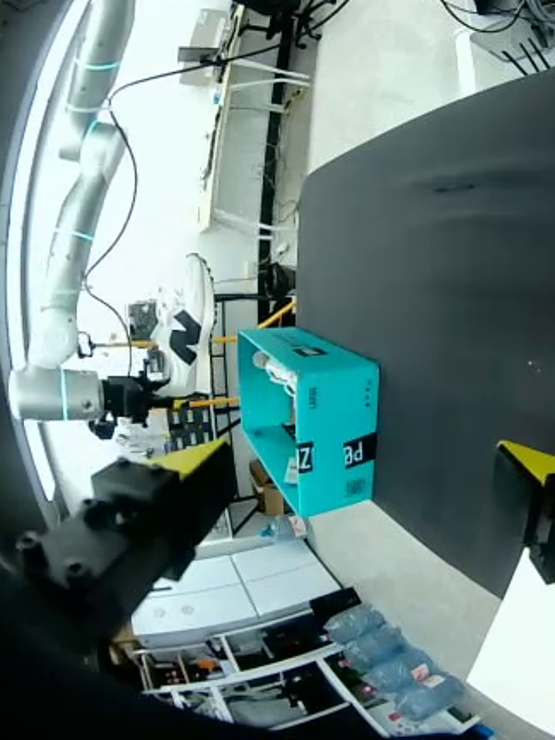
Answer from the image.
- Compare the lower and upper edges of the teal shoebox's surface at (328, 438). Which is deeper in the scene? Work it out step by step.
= Normal (right, down, forward): [0.35, 0.25, -0.90]
Result: Lower
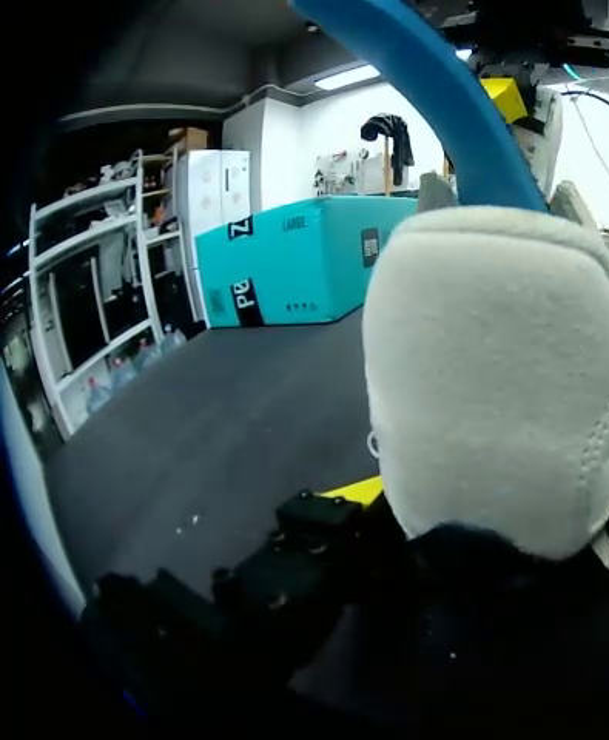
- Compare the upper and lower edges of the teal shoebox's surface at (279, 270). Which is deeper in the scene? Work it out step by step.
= Normal (right, down, forward): [-0.54, 0.48, -0.69]
Result: Lower
